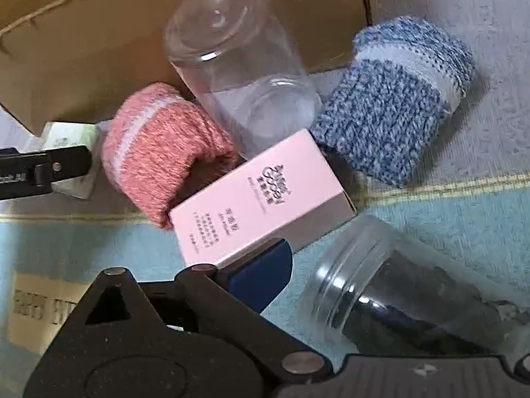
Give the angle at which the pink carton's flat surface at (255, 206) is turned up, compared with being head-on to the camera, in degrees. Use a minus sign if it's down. 24
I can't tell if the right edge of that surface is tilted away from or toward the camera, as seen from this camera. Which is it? Toward
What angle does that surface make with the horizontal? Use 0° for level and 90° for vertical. 1°
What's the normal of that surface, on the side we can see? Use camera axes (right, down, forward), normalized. [-0.37, -0.39, -0.85]
